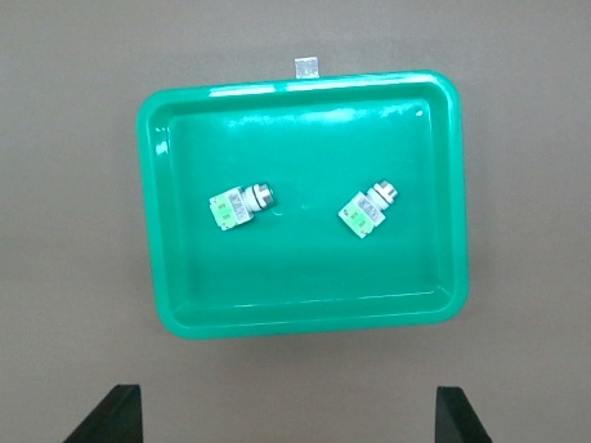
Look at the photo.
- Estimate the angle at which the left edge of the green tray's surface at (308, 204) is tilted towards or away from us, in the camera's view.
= Away by 2 deg
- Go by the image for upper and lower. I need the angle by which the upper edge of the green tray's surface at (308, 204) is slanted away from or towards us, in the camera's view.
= Towards by 6 deg
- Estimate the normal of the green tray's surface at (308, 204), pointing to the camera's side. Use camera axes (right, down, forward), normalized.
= [-0.05, 0.15, -0.99]
